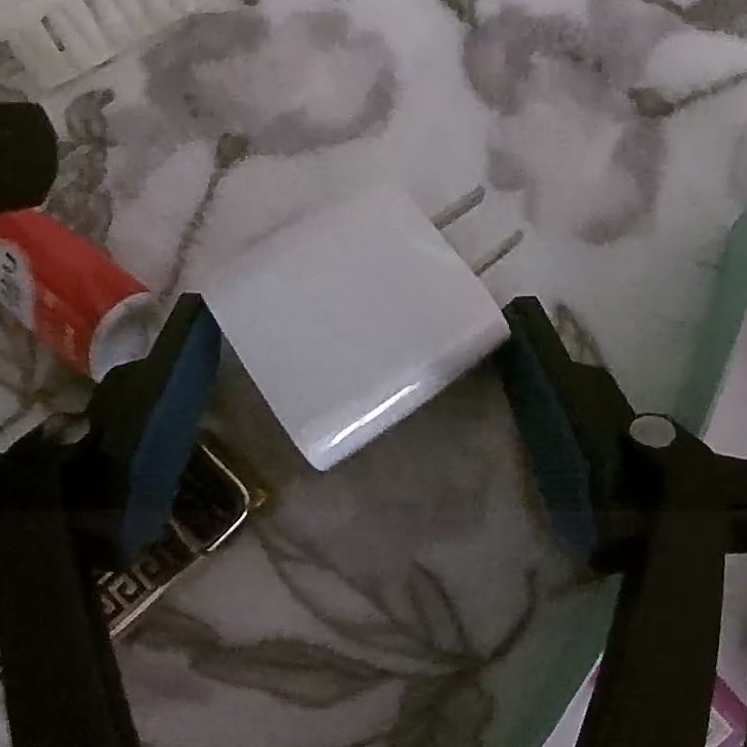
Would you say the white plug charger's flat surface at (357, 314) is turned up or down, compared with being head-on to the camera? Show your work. Normal (right, down, forward): x=-0.05, y=-0.14, z=-0.99
Result: Up
